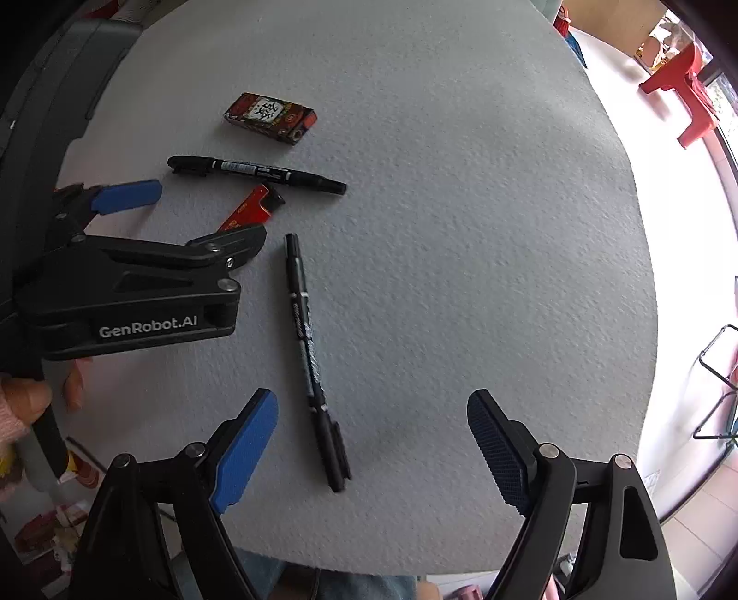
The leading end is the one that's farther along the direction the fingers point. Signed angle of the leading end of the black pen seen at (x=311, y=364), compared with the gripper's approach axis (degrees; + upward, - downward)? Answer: 74
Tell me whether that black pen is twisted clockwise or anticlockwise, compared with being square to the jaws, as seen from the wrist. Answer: anticlockwise
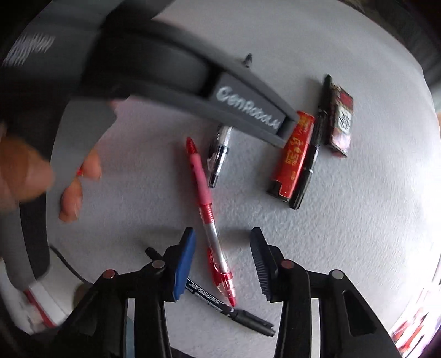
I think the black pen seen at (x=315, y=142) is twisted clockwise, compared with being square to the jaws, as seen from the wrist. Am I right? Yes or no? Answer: yes
